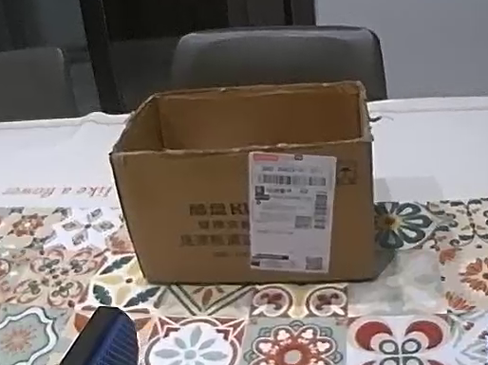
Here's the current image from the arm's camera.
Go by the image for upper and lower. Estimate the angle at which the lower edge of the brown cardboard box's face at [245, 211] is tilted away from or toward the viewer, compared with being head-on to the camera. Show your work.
Normal (right, down, forward): x=-0.14, y=0.52, z=-0.84
Result: Away from the viewer by 35°

